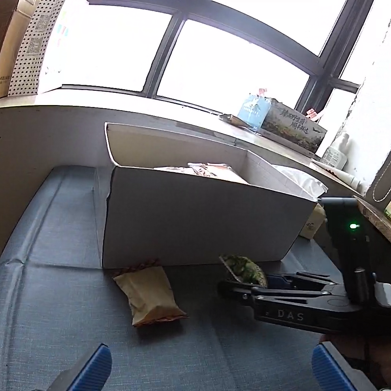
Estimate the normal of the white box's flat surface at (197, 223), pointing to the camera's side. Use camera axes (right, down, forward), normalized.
x=0.37, y=0.47, z=-0.80
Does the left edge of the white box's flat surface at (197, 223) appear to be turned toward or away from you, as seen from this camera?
Toward
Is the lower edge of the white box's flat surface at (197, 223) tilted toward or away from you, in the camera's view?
Away
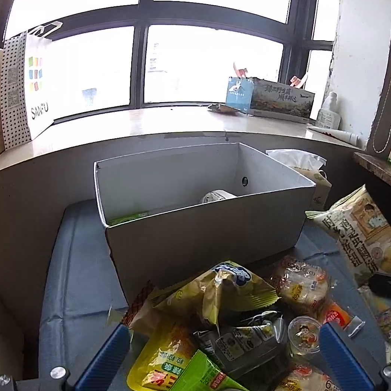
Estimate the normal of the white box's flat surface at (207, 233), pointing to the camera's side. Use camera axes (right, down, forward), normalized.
x=0.43, y=0.43, z=-0.80
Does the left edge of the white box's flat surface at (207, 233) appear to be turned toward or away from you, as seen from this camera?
Toward
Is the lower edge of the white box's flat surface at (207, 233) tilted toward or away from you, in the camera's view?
Away
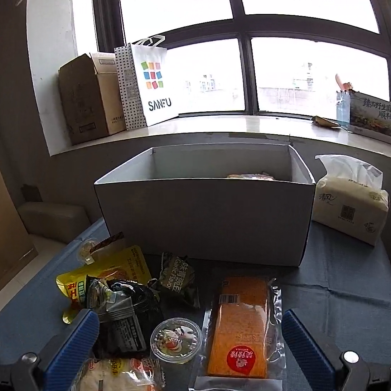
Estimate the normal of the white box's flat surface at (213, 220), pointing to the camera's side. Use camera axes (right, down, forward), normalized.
x=-0.24, y=0.42, z=-0.87
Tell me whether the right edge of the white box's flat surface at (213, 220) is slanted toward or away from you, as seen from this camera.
Toward
